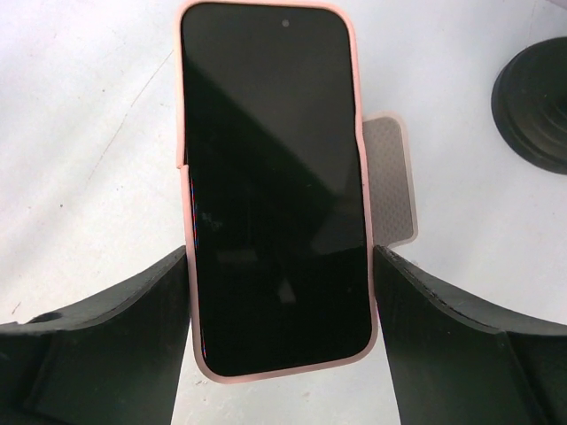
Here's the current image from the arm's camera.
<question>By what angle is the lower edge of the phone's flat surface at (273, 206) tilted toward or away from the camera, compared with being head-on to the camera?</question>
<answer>3 degrees toward.</answer>
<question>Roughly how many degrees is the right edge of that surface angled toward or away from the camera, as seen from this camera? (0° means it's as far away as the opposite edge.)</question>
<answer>9 degrees away.</answer>
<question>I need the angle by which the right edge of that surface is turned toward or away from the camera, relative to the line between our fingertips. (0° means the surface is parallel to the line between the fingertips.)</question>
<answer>12 degrees away.</answer>
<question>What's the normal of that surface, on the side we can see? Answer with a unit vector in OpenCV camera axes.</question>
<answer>[0.19, -0.03, -0.98]</answer>
